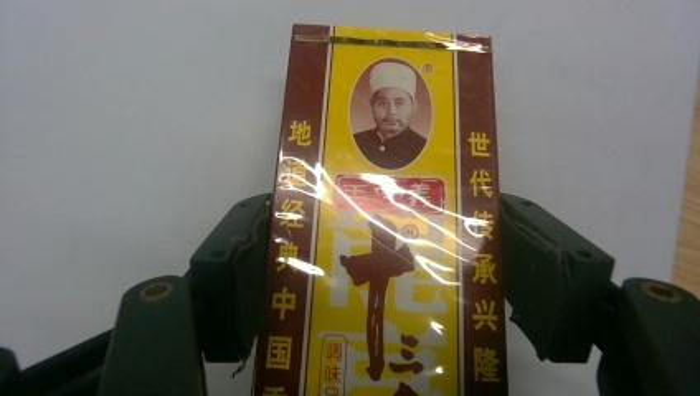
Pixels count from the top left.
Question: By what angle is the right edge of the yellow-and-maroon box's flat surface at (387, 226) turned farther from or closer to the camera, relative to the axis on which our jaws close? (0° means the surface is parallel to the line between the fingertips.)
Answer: 0 degrees

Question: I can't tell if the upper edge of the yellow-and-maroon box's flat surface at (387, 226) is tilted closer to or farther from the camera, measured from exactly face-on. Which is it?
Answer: Farther from the camera

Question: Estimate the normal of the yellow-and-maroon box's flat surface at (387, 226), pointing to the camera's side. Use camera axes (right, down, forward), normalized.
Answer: (0.01, -0.22, -0.98)

